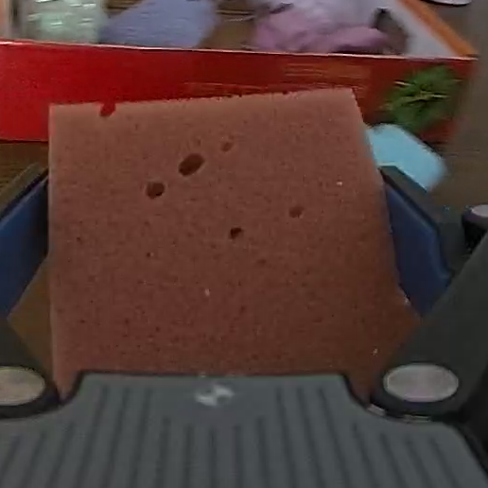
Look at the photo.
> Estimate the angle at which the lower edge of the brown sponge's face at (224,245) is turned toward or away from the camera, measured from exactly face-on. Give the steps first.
Normal (right, down, forward): x=0.11, y=-0.23, z=-0.97
Result: 13° toward
